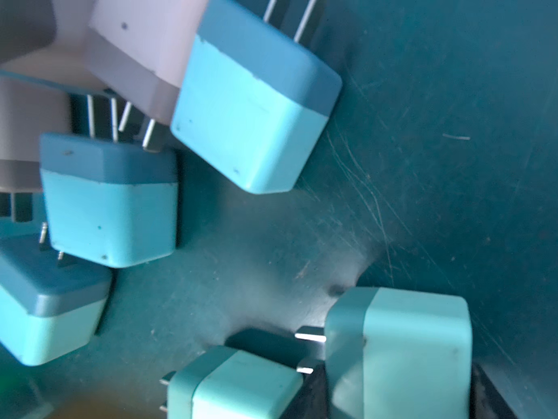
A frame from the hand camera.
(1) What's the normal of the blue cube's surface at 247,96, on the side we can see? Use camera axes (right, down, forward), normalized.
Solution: x=-0.53, y=0.10, z=-0.84
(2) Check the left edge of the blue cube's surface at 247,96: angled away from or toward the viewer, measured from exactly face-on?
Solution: away
